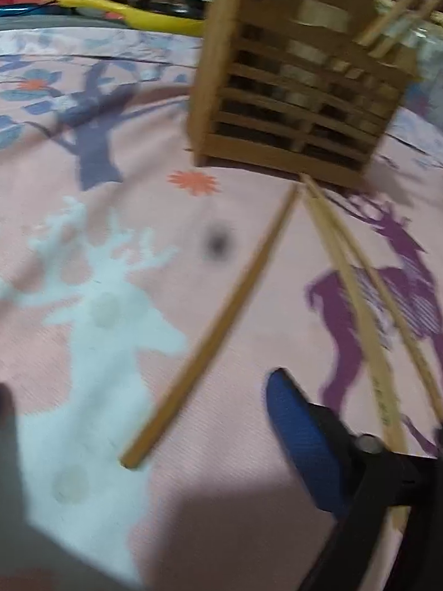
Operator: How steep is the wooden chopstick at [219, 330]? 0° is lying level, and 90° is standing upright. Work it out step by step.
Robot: Ends: lower [125, 467]; upper [298, 184]
Axis, upper to lower (right, down, forward): x=-0.41, y=0.64, z=-0.65
Up: x=0.35, y=-0.54, z=-0.77
Result: 0 degrees.
